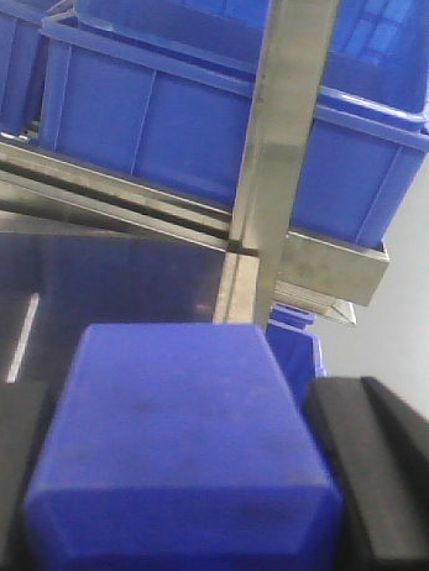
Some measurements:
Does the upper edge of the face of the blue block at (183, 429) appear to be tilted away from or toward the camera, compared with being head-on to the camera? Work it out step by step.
Normal (right, down, forward): (0.01, -0.94, -0.35)
Result: away
